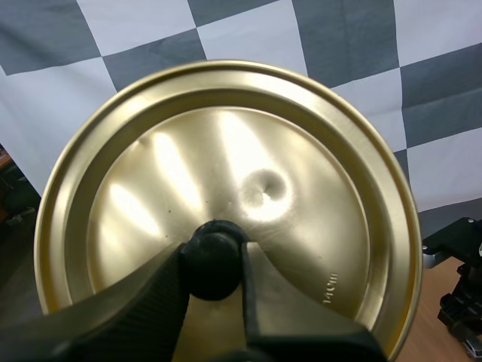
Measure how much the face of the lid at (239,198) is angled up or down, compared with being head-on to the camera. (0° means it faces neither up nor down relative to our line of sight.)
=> 0°.
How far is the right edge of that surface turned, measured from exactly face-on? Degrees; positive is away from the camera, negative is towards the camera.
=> -5
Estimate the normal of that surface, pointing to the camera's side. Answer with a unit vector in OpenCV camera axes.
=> x=-0.08, y=-0.07, z=-0.99
